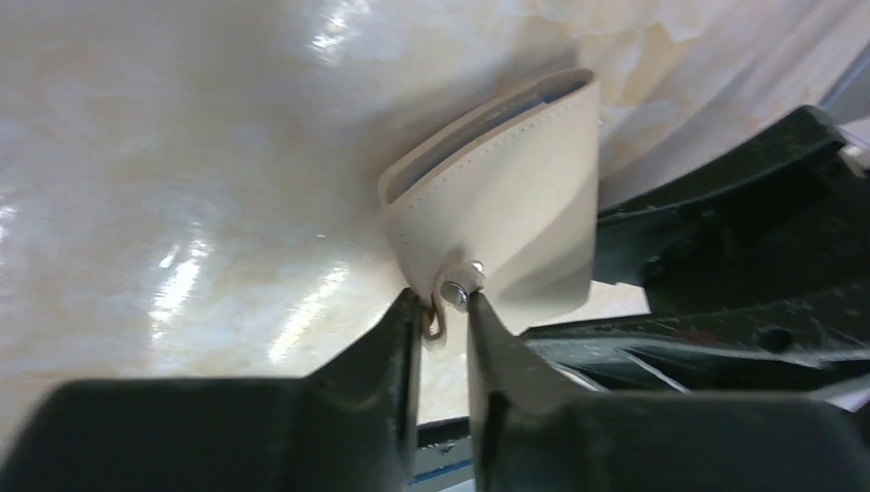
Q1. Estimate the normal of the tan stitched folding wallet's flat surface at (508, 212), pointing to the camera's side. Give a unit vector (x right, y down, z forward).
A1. x=0.43, y=0.58, z=-0.70

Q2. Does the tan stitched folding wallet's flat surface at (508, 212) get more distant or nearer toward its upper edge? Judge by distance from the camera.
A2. Nearer

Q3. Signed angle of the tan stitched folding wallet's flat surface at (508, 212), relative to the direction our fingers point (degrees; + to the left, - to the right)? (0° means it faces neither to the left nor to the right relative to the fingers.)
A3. -27

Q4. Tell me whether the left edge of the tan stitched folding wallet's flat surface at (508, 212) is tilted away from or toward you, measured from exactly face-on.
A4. Toward me

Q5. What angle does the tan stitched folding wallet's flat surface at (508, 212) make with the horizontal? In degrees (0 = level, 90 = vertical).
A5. 10 deg

